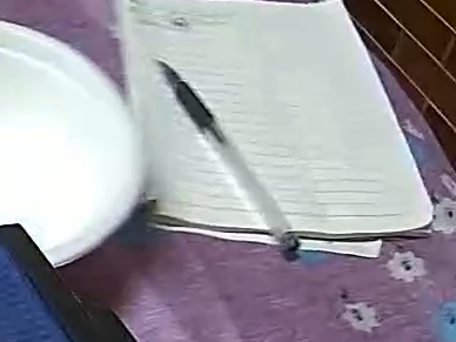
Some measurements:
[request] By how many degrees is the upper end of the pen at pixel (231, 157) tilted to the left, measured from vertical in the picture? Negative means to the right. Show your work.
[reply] Ends: upper (158, 62); lower (297, 256)
Result: 35
